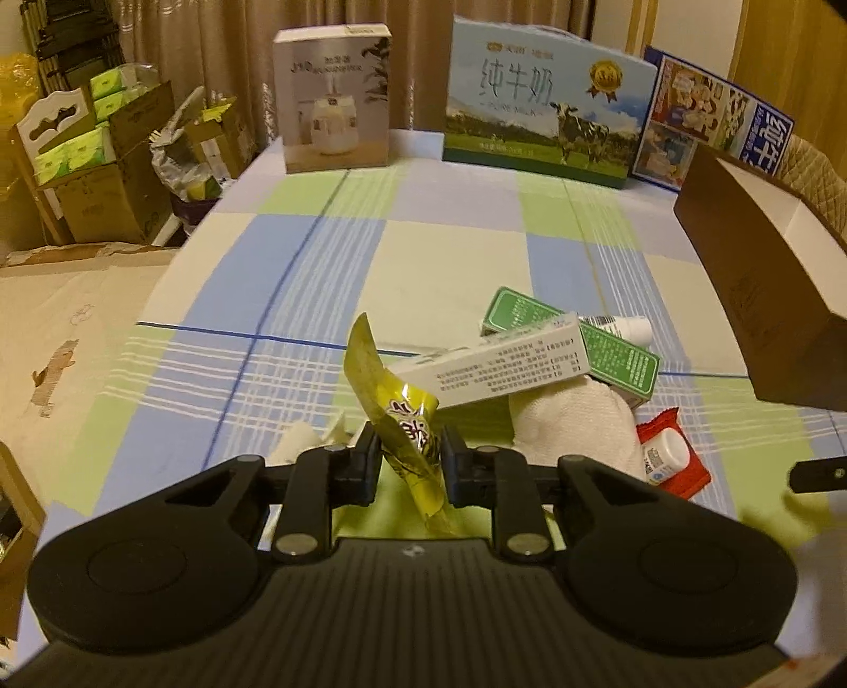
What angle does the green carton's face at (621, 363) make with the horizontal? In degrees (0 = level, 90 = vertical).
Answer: 15 degrees
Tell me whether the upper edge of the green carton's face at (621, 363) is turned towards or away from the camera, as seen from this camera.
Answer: away
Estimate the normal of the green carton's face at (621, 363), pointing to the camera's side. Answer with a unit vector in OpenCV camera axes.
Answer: x=-0.01, y=-0.42, z=-0.91
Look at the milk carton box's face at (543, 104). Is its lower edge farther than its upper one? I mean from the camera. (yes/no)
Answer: yes
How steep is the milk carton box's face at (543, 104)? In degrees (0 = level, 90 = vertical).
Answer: 89 degrees
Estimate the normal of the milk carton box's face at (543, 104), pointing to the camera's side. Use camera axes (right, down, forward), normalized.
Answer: x=-0.07, y=0.75, z=-0.65
